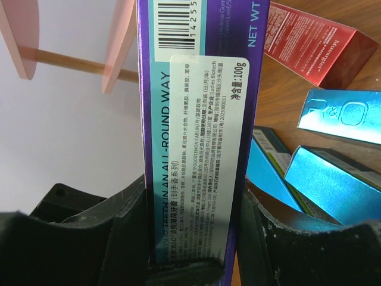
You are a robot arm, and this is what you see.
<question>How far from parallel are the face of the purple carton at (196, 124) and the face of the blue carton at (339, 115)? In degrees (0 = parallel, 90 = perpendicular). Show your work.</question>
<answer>Normal (right, down, forward): (-0.01, 0.36, -0.93)
Other normal: (-0.89, -0.08, -0.45)
Result: 67 degrees</answer>
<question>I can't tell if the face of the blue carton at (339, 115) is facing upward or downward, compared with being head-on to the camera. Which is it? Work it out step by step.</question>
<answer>Normal (right, down, forward): (-0.89, -0.08, -0.45)
Result: upward</answer>
